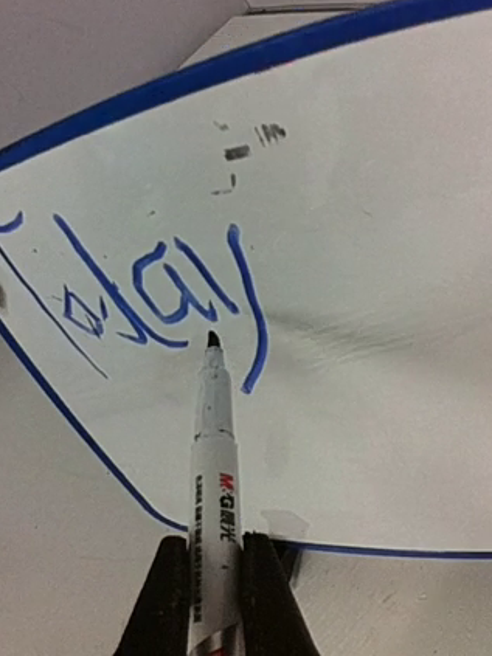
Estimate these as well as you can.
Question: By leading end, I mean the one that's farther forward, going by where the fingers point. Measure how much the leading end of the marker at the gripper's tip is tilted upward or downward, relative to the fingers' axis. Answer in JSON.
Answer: {"direction": "up", "degrees": 5}

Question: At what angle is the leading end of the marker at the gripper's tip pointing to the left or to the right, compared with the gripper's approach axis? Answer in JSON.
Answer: {"direction": "right", "degrees": 1}

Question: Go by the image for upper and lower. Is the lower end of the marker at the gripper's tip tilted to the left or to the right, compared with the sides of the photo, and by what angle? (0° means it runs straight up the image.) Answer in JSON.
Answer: {"direction": "left", "degrees": 1}

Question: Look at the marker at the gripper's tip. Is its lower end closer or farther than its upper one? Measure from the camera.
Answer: Closer

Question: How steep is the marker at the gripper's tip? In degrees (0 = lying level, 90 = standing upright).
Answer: 17 degrees

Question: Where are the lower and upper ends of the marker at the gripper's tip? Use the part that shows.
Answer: (211,655) and (216,332)

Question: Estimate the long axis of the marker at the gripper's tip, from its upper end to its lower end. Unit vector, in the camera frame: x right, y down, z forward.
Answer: x=0.04, y=0.58, z=-0.81

